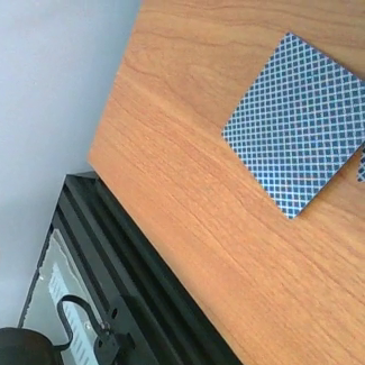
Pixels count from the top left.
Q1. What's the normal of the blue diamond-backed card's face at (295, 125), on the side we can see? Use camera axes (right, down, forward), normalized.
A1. [-0.80, -0.19, -0.56]

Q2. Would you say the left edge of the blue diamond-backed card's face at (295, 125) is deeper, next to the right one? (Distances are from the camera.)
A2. yes

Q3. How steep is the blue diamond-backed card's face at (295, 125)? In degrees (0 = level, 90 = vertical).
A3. 2 degrees

